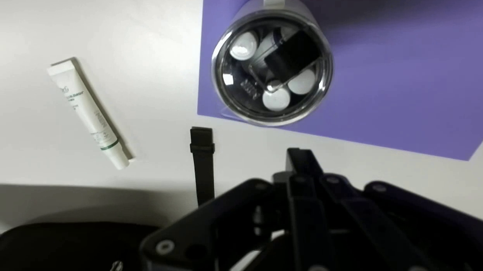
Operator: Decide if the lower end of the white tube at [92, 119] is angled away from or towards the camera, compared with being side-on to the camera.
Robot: away from the camera
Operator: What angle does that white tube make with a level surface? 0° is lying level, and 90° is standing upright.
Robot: 3 deg
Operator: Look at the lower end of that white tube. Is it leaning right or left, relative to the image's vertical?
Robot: right
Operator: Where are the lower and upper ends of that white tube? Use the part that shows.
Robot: [124, 167] and [57, 64]
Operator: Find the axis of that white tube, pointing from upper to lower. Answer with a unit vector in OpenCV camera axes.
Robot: x=0.31, y=0.84, z=0.45
